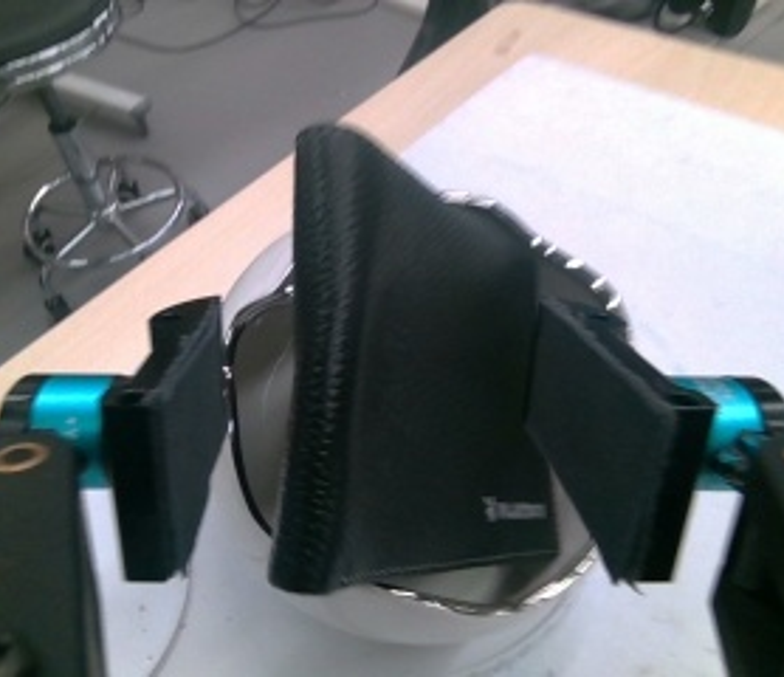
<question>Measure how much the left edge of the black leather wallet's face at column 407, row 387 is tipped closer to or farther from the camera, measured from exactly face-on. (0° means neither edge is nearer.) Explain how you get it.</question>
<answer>Normal (right, down, forward): [0.77, -0.08, -0.63]
Result: Closer by 52°</answer>
